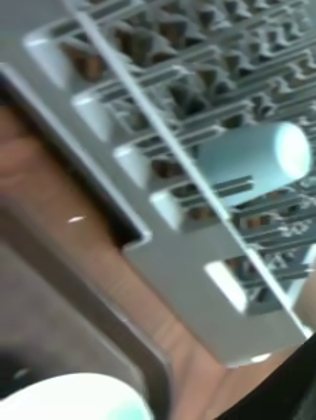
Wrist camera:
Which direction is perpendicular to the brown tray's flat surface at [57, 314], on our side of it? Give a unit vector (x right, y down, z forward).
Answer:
x=0.64, y=-0.20, z=-0.74
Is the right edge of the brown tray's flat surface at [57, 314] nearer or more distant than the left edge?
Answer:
more distant
